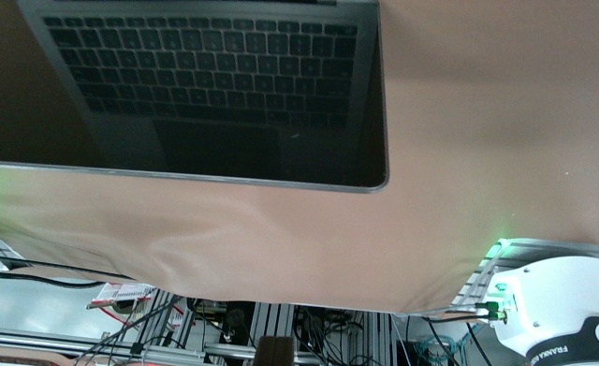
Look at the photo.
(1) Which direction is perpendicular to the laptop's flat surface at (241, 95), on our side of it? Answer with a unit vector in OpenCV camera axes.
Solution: x=-0.04, y=-0.71, z=-0.71
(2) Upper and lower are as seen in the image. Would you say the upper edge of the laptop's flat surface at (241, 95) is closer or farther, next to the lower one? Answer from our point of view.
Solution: farther
